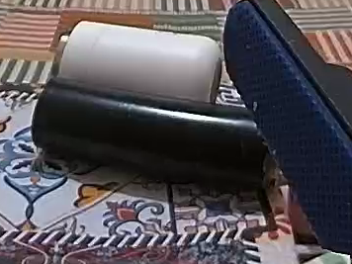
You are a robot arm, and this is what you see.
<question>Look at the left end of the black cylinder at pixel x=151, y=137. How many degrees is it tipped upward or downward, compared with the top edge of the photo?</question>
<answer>Upward by 10°</answer>
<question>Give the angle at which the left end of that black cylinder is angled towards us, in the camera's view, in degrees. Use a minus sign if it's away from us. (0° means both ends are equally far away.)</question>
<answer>-11</answer>
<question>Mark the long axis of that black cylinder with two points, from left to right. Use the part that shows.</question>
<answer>x=33, y=112 and x=269, y=155</answer>
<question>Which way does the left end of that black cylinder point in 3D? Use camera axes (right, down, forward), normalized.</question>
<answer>(-0.97, -0.20, 0.15)</answer>
